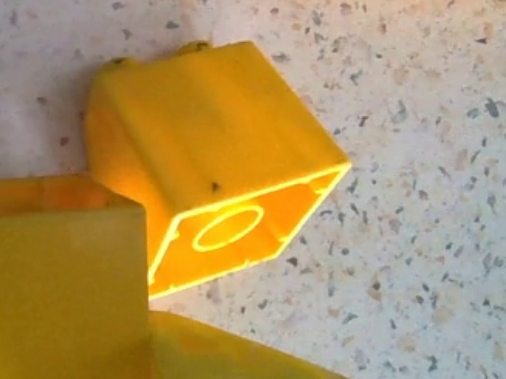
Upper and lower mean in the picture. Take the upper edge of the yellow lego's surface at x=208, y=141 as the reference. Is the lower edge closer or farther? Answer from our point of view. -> closer
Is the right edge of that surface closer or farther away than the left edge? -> farther away
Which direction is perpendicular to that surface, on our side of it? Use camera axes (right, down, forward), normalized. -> (0.32, -0.55, -0.77)
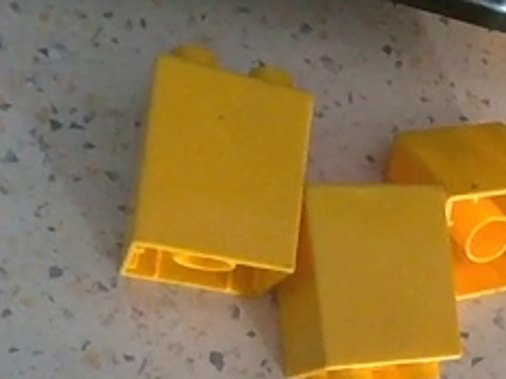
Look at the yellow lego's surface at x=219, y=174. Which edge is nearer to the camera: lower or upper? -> the lower edge
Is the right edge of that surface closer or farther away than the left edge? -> farther away
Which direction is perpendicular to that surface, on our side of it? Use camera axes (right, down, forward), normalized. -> (0.20, -0.28, -0.94)
